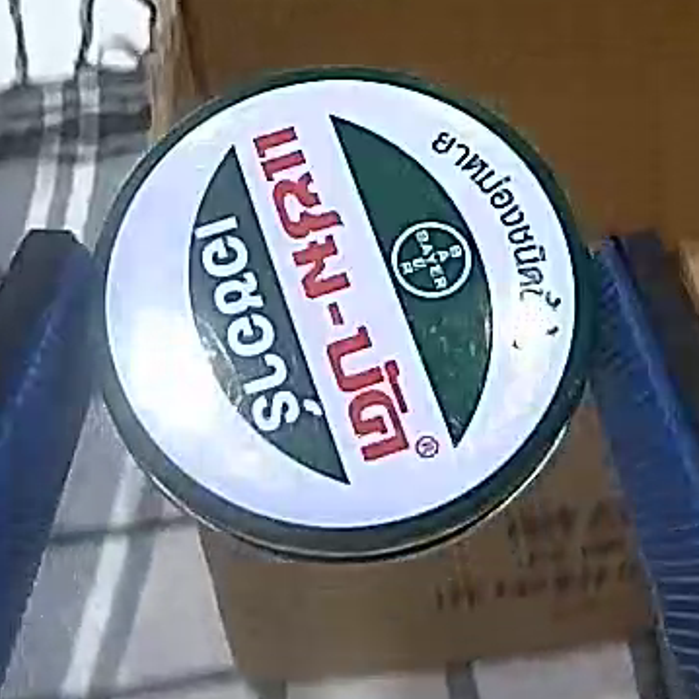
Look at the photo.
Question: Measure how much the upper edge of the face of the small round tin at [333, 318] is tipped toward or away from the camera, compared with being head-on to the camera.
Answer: away by 13 degrees

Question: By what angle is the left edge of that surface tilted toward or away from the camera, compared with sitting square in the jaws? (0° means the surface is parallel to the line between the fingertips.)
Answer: away by 3 degrees

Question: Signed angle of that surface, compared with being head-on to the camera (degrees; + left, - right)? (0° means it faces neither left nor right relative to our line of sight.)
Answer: 2

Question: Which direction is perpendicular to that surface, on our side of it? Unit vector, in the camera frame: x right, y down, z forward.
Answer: x=-0.03, y=-0.19, z=-0.98

